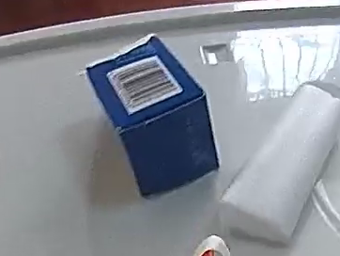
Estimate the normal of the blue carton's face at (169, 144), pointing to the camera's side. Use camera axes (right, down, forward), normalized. [0.37, 0.49, -0.79]
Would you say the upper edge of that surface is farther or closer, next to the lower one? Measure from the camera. Closer.
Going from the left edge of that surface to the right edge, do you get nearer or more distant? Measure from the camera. More distant.
